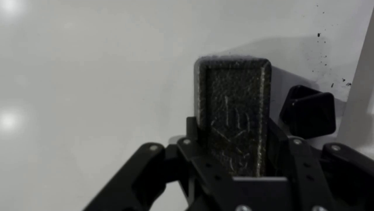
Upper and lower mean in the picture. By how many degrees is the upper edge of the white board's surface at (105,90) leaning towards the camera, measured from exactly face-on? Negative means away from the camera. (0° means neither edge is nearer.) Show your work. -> Normal (right, down, forward): x=0.06, y=0.19, z=-0.98
Result: 7
